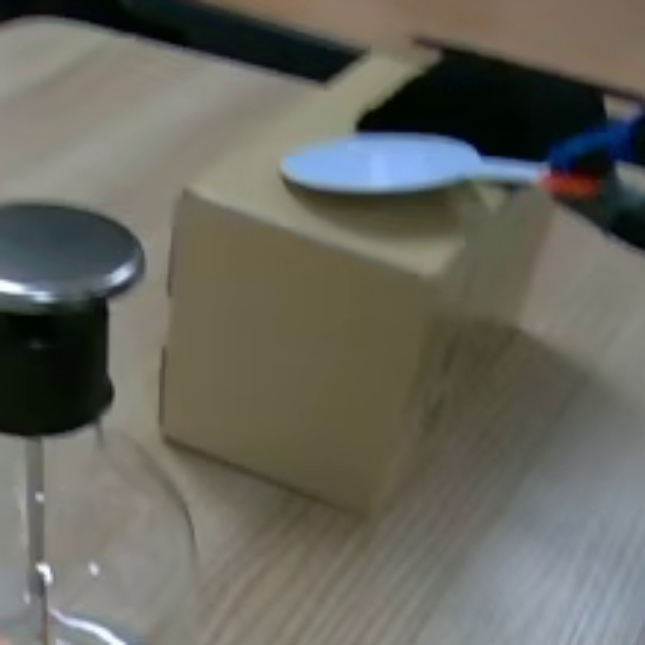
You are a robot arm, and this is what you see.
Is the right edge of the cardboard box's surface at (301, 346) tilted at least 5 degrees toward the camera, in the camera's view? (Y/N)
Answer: Y
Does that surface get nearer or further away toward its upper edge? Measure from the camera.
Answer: Nearer
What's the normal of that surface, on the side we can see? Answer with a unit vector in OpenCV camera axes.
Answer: (-0.39, 0.41, -0.83)
